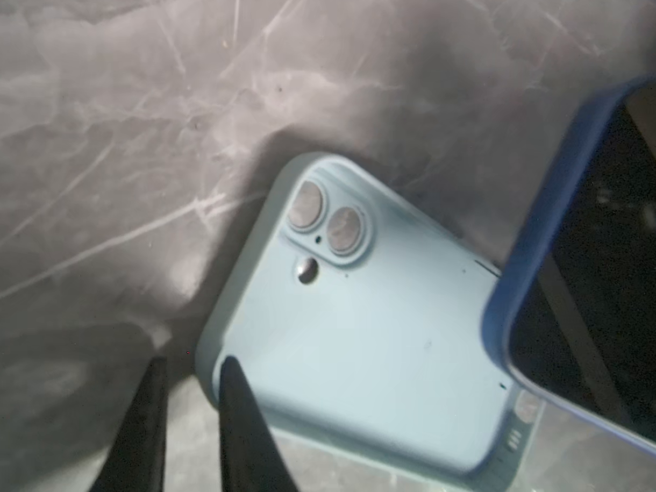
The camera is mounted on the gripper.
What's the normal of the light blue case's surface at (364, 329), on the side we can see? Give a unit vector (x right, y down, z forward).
x=0.63, y=0.23, z=-0.75
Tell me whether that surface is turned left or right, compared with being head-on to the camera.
Right
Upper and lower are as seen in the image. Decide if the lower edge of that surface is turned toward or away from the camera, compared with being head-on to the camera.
Away from the camera
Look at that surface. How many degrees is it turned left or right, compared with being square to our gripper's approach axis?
20 deg right
